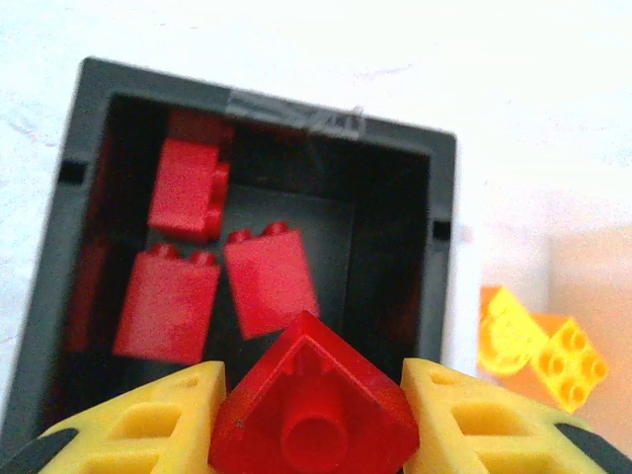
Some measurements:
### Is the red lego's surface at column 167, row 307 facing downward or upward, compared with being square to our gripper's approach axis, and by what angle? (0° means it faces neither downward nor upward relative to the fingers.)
up by 32°

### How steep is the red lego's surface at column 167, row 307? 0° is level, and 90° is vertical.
1°

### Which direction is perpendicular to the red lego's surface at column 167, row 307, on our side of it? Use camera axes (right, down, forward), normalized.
[0.23, -0.11, -0.97]

